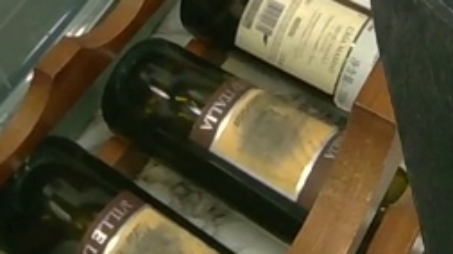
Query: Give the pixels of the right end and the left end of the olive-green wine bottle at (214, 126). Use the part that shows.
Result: (319, 191) and (115, 64)
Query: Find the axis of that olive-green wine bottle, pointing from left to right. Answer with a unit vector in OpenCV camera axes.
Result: (0.79, 0.46, -0.40)
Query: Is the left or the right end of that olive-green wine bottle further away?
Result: left
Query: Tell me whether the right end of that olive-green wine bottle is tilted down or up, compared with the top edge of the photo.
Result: down
